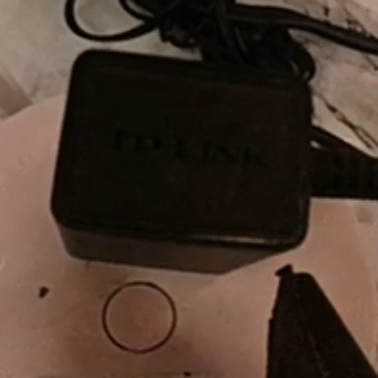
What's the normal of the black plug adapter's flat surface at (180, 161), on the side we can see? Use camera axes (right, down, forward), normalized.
(0.13, -0.09, -0.99)
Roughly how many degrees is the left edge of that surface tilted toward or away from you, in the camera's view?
7° toward me
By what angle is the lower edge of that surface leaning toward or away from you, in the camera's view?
8° toward me
